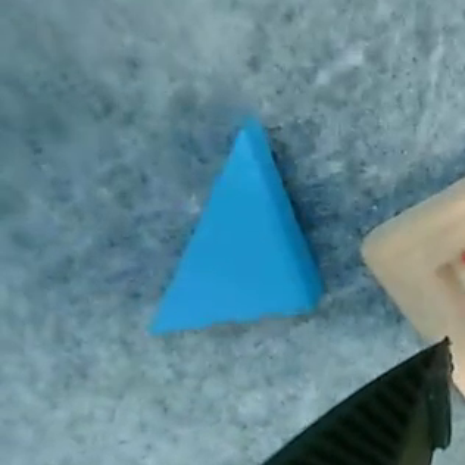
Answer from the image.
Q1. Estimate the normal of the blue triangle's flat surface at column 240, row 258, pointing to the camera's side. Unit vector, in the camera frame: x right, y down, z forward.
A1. [-0.34, 0.42, -0.84]

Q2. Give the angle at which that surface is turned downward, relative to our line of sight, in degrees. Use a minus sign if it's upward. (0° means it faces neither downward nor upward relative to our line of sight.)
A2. 29

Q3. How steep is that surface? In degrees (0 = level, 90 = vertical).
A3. 1°.

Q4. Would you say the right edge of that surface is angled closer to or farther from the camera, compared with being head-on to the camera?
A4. Closer.

